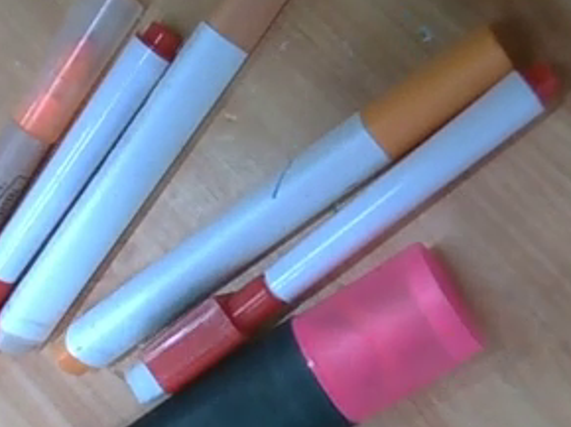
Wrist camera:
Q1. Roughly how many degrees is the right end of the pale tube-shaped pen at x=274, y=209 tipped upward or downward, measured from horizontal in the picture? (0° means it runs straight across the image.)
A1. 36° upward.

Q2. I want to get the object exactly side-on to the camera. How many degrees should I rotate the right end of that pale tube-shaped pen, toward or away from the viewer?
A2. Turn it 15° away from the viewer.

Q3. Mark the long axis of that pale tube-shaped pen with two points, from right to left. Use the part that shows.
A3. x=500, y=44 and x=61, y=366

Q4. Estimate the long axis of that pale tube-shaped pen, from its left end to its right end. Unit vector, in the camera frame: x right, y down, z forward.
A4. x=0.79, y=-0.57, z=-0.22

